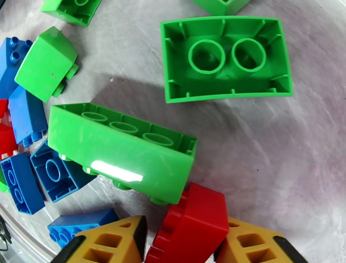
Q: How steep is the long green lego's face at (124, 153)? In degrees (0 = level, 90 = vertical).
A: 2°
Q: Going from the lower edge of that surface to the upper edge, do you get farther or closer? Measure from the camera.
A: Closer
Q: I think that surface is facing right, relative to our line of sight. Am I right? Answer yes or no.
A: No
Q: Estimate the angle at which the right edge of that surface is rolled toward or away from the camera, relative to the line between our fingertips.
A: Toward by 8°
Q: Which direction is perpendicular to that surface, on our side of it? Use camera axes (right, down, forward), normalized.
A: [-0.16, 0.13, -0.98]
